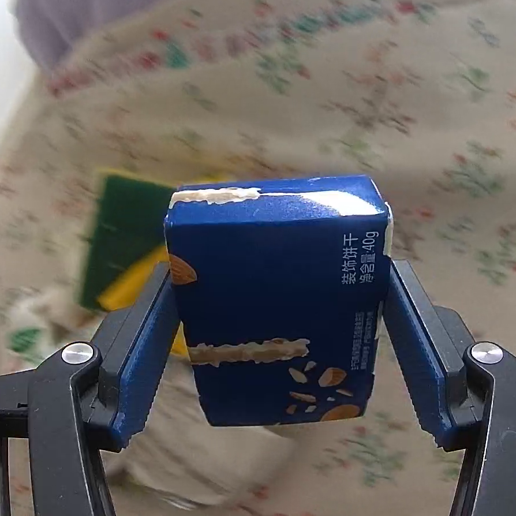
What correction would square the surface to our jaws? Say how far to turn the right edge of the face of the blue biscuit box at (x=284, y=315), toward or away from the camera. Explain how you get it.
Normal (right, down, forward): [-0.01, 0.46, -0.89]
Line between the fingertips: [1.00, 0.01, -0.08]
Result: Turn it toward the camera by 4°

